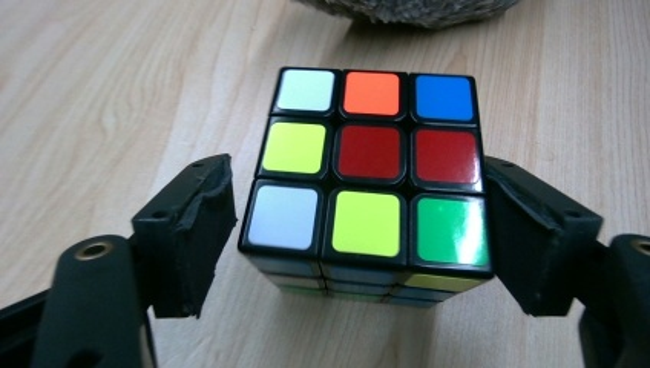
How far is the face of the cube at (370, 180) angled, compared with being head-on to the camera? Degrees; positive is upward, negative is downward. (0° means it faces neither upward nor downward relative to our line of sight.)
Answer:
26
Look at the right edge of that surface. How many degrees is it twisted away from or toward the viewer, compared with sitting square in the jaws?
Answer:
1 deg toward the viewer
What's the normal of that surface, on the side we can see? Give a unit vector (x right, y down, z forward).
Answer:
x=-0.02, y=-0.43, z=-0.90
